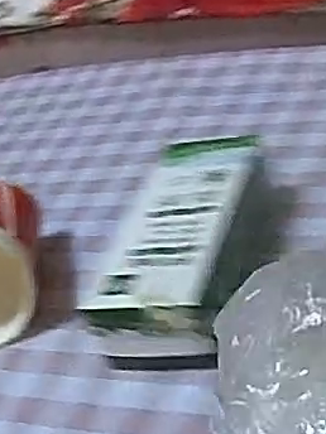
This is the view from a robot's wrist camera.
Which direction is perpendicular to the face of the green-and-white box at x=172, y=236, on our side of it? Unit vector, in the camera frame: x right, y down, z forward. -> x=-0.30, y=-0.79, z=-0.54
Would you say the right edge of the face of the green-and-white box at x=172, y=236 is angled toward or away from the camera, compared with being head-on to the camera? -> toward the camera
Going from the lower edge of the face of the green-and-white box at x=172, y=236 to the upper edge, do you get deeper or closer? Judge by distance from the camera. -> deeper
